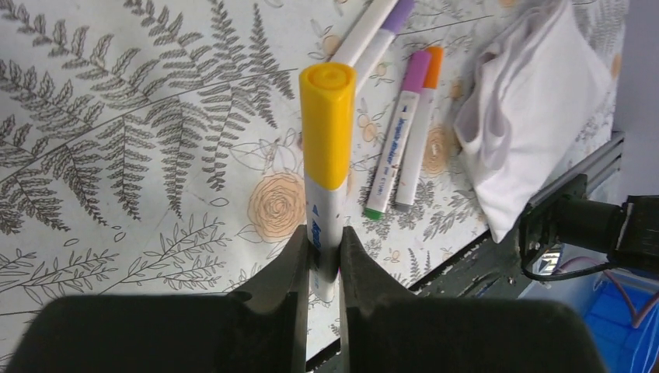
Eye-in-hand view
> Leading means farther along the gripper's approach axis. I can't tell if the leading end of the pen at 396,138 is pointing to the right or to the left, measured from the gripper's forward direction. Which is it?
Right.
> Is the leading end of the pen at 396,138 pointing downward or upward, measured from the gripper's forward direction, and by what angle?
Up by 38 degrees.
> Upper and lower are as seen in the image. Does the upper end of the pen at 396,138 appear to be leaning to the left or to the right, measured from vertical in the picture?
Right.
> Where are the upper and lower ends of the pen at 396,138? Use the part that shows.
422,50 and 372,219
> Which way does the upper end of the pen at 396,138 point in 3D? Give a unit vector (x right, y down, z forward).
(0.29, -0.96, 0.04)
